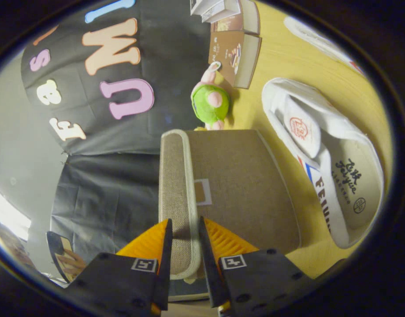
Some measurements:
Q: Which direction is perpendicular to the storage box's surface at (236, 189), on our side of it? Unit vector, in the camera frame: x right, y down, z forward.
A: x=0.18, y=-0.59, z=-0.79
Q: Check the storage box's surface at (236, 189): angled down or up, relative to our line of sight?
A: Up
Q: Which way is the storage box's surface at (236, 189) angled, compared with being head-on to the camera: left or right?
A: Right
